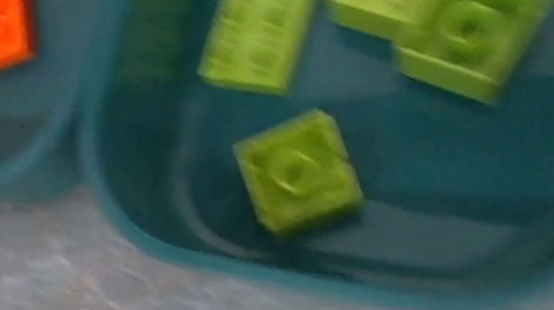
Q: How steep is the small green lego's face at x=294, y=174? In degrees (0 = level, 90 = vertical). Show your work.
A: Normal (right, down, forward): [-0.23, -0.25, -0.94]
Up: [-0.18, -0.31, -0.93]
Result: 4 degrees
